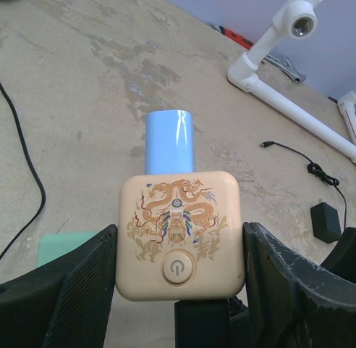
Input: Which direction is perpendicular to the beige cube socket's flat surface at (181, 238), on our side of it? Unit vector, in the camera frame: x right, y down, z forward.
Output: [-0.13, -0.32, -0.94]
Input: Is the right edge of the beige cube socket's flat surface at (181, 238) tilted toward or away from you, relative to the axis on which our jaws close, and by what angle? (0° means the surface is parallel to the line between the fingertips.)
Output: toward me by 4°
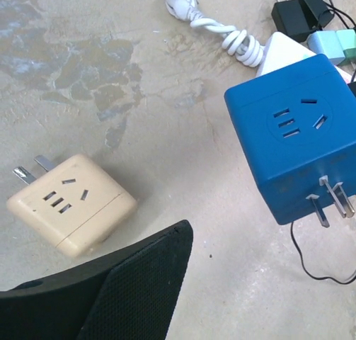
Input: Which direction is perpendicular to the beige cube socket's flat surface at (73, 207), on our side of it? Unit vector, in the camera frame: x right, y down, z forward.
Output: [0.15, -0.22, -0.96]
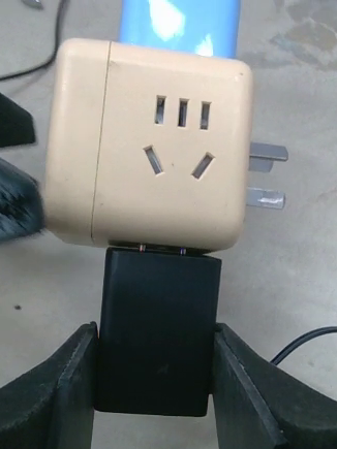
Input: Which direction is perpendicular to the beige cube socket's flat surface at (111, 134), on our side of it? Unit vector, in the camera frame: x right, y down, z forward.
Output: [0.11, -0.09, -0.99]
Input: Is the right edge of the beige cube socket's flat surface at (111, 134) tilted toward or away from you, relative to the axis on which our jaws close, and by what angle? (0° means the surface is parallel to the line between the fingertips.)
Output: away from me by 5°
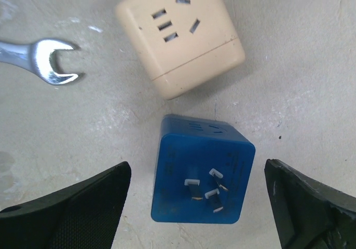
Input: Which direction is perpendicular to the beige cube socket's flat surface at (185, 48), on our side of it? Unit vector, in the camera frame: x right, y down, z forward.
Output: [-0.01, 0.23, -0.97]
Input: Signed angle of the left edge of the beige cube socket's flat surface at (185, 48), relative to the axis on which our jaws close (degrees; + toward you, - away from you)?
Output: 8
